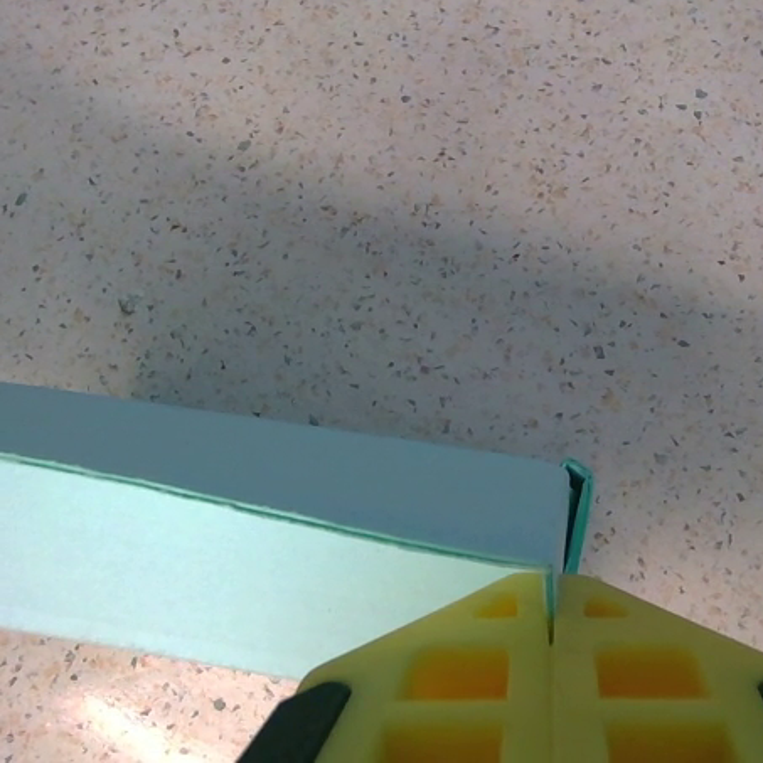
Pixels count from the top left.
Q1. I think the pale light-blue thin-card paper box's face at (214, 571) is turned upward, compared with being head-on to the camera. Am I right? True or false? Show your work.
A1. Normal (right, down, forward): [-0.37, 0.37, -0.85]
Result: False.

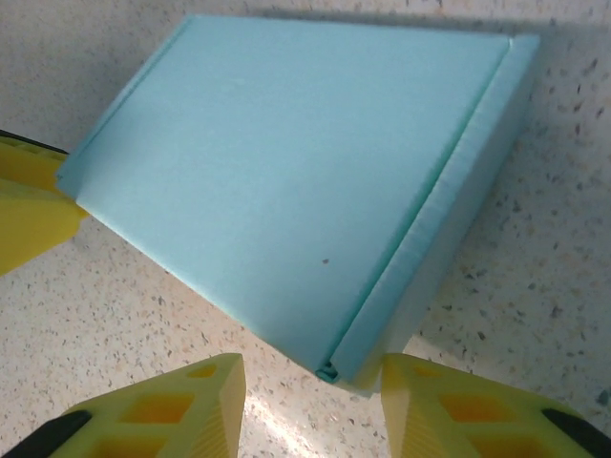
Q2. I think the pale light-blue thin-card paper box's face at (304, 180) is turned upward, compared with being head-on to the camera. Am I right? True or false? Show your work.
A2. Normal (right, down, forward): [-0.40, -0.41, -0.82]
Result: True.

